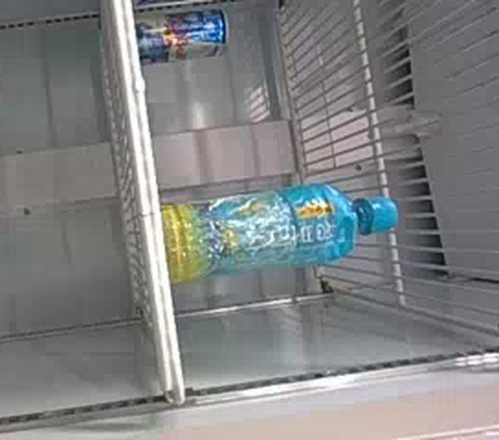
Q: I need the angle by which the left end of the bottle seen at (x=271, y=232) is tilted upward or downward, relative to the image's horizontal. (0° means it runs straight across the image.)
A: 9 degrees downward
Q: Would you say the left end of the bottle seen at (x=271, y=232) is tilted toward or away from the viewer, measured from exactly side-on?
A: Toward the viewer
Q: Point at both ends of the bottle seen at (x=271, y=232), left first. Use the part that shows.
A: (x=165, y=248) and (x=398, y=213)
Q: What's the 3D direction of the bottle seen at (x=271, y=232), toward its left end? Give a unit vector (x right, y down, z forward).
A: [-0.92, 0.14, -0.36]
